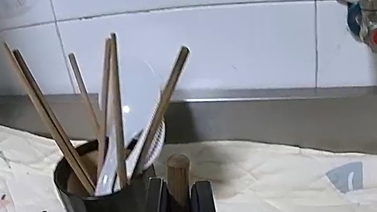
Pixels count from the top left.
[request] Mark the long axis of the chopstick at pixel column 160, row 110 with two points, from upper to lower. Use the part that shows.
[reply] column 185, row 46 and column 135, row 175
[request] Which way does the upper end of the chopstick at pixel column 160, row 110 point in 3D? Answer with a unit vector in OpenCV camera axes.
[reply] (0.37, -0.90, -0.23)
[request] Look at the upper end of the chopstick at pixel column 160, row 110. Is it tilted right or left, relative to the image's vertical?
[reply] right
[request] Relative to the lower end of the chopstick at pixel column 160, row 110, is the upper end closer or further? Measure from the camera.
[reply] closer
